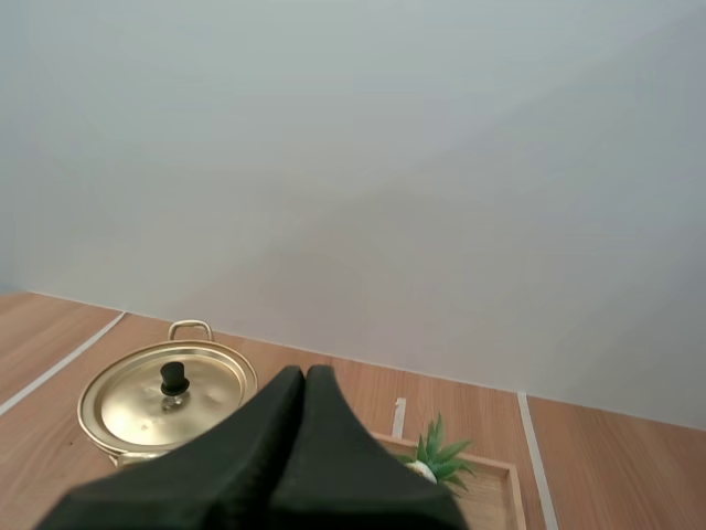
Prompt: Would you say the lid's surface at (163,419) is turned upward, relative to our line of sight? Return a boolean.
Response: True

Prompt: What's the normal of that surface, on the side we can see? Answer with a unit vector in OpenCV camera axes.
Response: [0.10, -0.90, -0.42]

